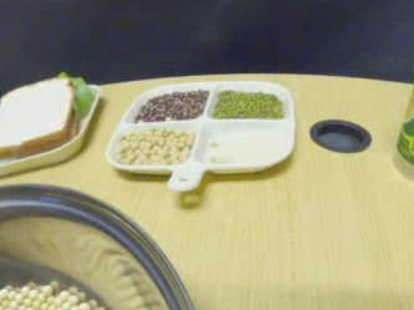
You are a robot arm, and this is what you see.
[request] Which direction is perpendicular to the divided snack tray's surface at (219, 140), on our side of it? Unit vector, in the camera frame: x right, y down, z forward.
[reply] (-0.09, -0.79, -0.60)
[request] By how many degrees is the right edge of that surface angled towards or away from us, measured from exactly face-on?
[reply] towards by 6°
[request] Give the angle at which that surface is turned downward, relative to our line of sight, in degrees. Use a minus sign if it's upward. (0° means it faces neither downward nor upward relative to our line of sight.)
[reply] -55
